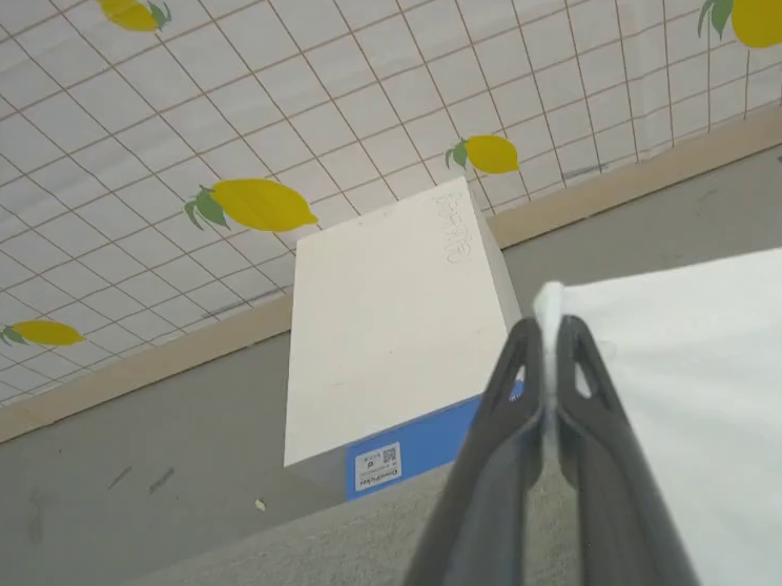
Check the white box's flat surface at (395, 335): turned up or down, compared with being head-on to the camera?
up
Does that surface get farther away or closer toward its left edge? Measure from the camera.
farther away
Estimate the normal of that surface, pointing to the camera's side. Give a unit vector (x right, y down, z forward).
[-0.47, -0.56, -0.68]
